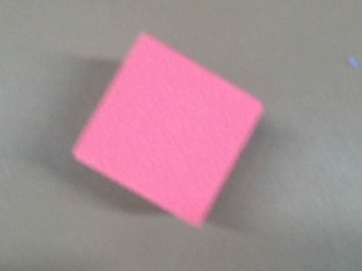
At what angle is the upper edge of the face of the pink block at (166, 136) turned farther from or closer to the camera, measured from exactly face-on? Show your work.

Normal (right, down, forward): x=0.10, y=-0.09, z=-0.99
Result: 5° farther

